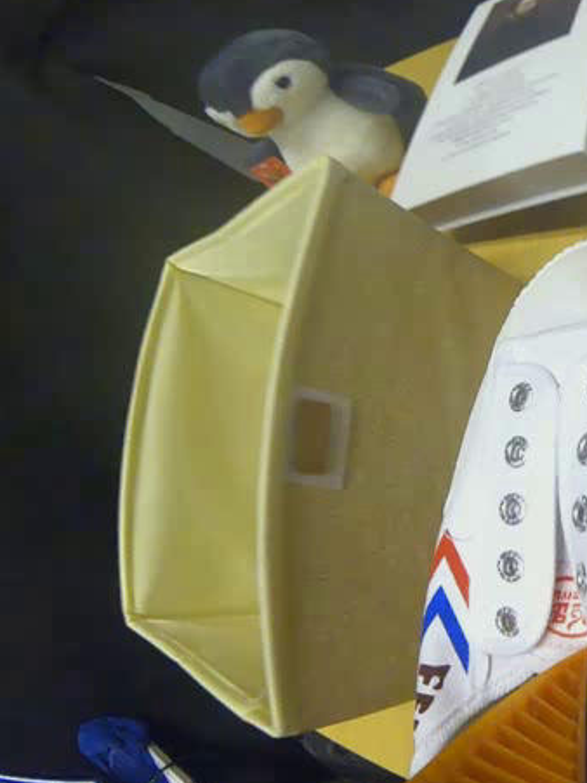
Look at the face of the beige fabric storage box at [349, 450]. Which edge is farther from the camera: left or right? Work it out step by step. Normal (right, down, forward): (0.59, -0.07, -0.81)
Result: right
